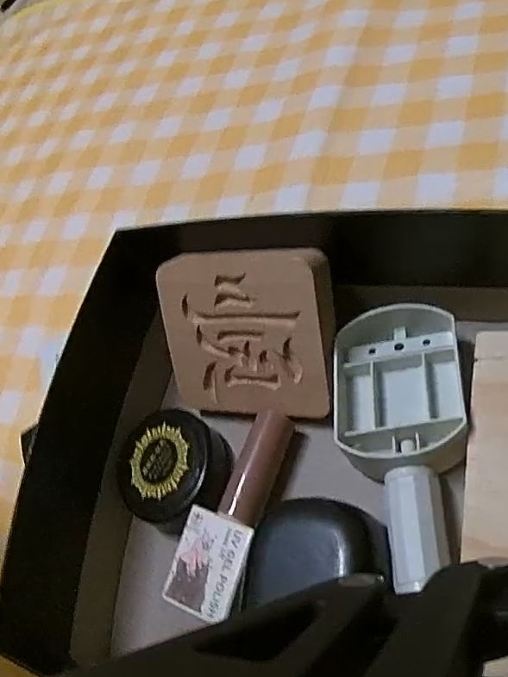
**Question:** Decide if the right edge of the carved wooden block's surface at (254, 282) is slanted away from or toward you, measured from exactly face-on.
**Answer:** Toward me.

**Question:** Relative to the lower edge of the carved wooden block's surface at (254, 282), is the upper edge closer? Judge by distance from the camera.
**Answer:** Yes.

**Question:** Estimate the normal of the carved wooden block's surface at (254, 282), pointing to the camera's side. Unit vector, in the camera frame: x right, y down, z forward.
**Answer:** (-0.50, 0.33, -0.80)

